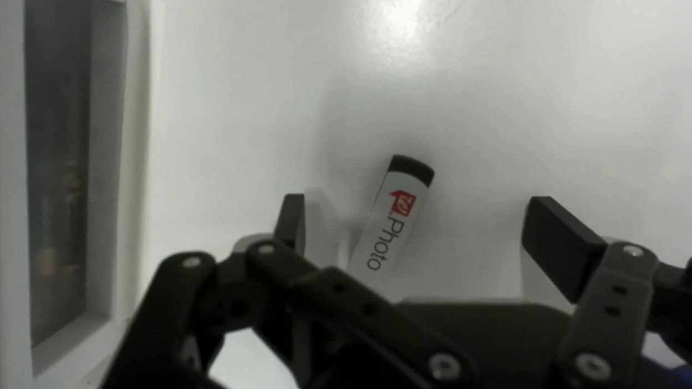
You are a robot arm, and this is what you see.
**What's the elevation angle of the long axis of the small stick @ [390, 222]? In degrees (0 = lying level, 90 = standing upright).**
1 deg

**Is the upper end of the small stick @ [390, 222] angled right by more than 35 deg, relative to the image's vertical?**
no

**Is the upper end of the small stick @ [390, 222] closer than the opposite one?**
yes

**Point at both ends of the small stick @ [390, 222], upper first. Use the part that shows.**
[419, 161] and [361, 284]

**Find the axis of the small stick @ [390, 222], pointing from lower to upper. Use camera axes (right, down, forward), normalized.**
[0.37, -0.89, -0.27]

